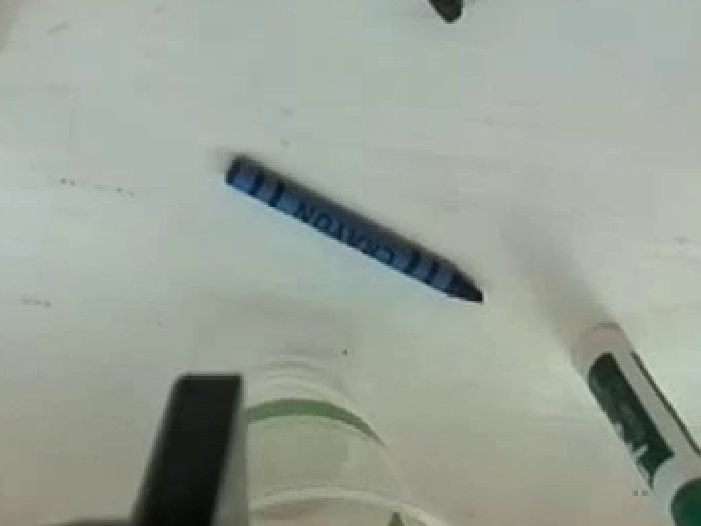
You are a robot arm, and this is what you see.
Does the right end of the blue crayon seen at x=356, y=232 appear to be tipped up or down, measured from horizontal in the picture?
down
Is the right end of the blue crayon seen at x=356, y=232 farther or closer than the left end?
farther
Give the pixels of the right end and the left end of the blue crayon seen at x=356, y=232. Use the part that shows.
x=484, y=296 and x=228, y=168
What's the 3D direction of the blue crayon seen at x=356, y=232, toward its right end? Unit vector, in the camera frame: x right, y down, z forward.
(0.86, 0.43, 0.27)
